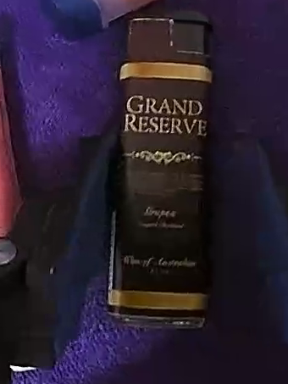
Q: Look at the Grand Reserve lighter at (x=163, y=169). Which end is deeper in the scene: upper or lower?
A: Upper.
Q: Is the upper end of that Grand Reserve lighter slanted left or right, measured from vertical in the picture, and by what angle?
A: 2 degrees right.
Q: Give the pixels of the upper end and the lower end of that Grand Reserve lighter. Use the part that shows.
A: (x=170, y=12) and (x=157, y=326)
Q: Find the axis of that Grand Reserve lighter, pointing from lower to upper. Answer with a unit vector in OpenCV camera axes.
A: [0.05, -0.99, 0.12]
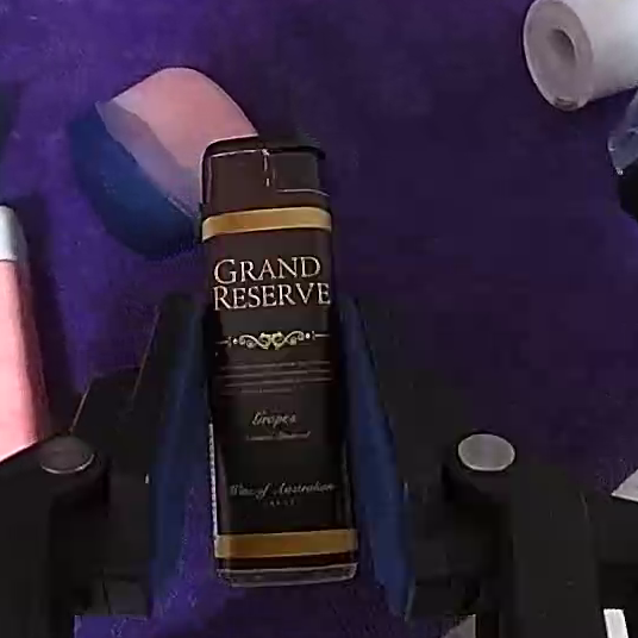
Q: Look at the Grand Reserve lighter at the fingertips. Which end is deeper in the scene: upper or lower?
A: Upper.
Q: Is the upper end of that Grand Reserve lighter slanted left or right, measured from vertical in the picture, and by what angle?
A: 4 degrees left.
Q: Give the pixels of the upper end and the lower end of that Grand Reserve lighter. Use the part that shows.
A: (x=258, y=134) and (x=288, y=586)
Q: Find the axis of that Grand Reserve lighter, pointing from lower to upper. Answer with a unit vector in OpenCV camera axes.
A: [-0.09, -0.97, 0.24]
